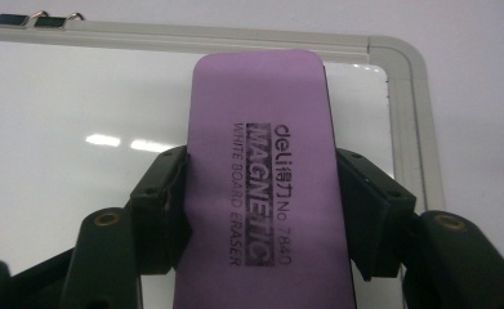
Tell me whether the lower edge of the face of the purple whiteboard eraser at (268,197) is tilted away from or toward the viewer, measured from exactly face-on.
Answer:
Toward
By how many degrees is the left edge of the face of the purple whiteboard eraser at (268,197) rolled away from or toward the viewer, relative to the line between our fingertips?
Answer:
Away by 6 degrees
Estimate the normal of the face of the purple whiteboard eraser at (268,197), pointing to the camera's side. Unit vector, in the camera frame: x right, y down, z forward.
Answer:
[-0.02, -0.31, -0.95]
